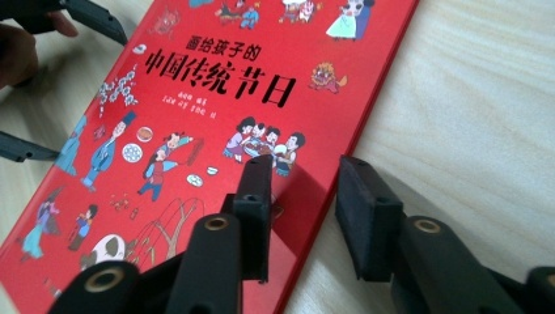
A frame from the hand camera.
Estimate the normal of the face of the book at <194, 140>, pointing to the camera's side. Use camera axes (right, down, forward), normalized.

[-0.36, -0.33, -0.87]

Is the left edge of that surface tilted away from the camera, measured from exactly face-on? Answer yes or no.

yes

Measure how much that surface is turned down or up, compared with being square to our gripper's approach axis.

39 degrees up

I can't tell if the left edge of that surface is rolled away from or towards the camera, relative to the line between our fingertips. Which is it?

away

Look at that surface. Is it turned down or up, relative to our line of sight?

up

